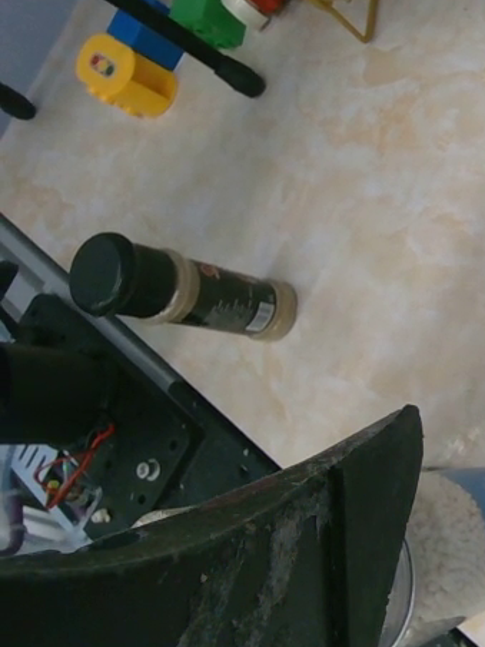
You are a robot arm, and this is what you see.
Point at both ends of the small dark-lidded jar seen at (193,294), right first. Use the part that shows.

(295,318) and (71,266)

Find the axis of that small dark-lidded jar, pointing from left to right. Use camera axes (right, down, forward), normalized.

[0.75, 0.17, 0.64]

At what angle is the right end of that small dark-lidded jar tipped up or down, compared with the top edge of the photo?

13 degrees down

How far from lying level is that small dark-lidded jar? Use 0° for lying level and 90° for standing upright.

89 degrees

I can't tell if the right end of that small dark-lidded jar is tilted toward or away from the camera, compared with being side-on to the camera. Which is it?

Away from the camera

